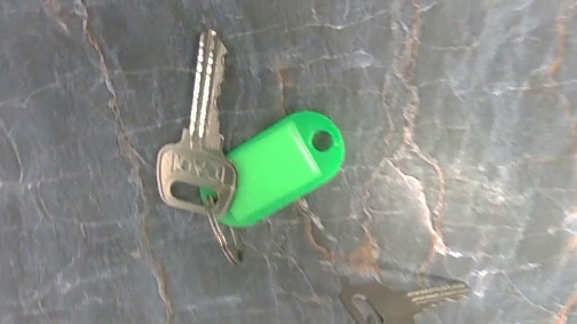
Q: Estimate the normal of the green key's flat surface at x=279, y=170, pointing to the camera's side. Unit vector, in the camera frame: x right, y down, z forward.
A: x=-0.13, y=0.18, z=-0.98
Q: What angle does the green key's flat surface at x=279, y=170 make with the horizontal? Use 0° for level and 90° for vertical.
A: 8°
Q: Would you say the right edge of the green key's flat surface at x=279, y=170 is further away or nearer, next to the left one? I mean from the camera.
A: nearer
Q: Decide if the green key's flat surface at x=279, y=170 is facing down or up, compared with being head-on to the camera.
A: down
